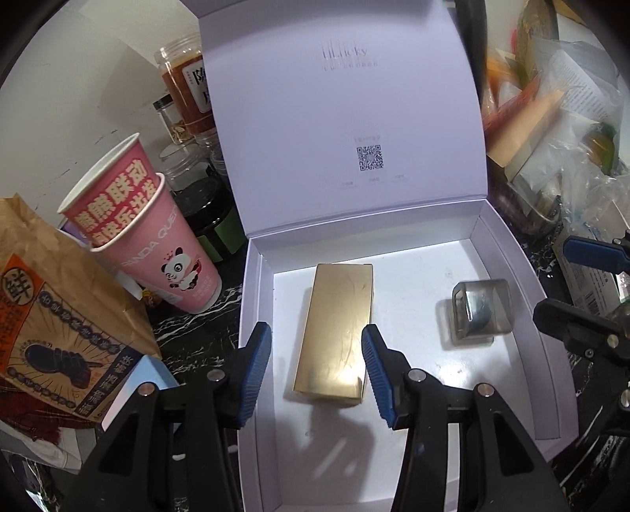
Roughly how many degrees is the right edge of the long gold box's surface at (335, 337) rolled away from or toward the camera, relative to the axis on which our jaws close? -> 12 deg toward the camera.
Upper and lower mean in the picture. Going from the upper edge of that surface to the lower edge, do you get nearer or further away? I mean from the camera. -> Nearer.
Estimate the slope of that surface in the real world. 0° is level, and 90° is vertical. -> 0 deg.
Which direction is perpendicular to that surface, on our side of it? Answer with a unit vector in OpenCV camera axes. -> (-0.18, -0.60, -0.78)
